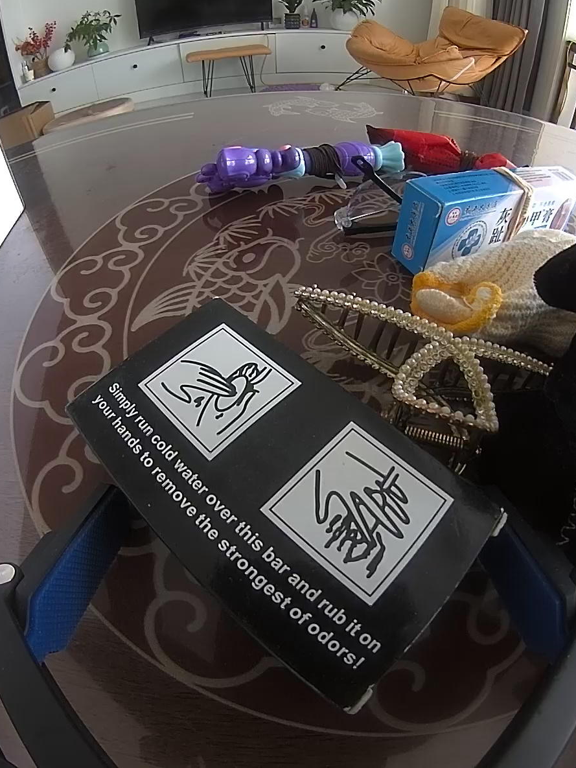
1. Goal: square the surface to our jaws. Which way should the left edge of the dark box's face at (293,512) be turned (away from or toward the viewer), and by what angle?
turn it 1 degree toward the viewer
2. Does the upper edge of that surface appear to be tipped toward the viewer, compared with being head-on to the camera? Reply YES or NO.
NO
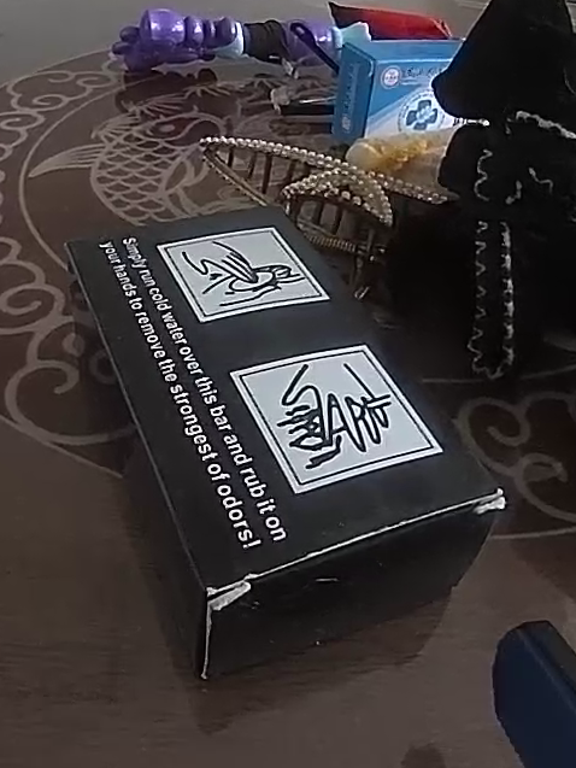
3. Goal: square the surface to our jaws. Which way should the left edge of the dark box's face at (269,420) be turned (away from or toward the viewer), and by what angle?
turn it 1 degree toward the viewer
